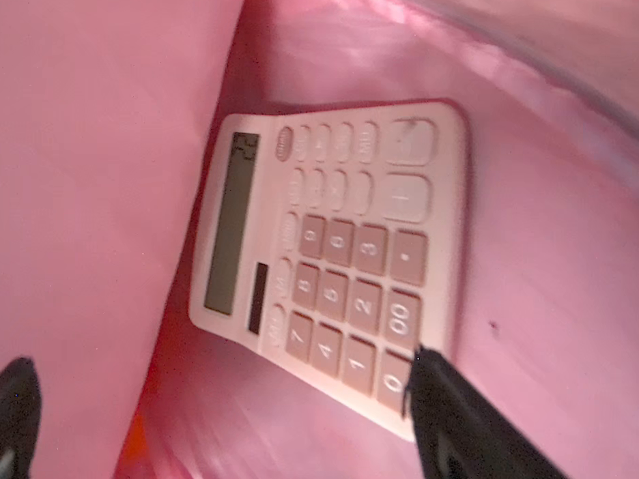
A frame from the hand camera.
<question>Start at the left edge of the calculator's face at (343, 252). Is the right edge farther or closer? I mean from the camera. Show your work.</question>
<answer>Normal (right, down, forward): (-0.67, -0.10, -0.74)
Result: Closer.</answer>
